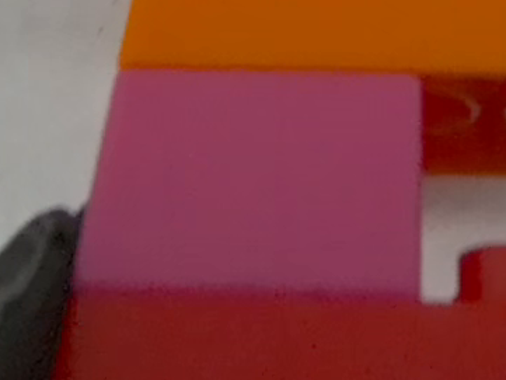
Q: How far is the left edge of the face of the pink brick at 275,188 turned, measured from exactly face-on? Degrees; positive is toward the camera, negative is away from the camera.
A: -7
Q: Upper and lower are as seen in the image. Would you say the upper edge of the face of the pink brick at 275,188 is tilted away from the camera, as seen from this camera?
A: yes
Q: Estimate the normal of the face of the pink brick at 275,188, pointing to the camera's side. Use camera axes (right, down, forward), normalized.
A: [-0.13, -0.27, -0.95]
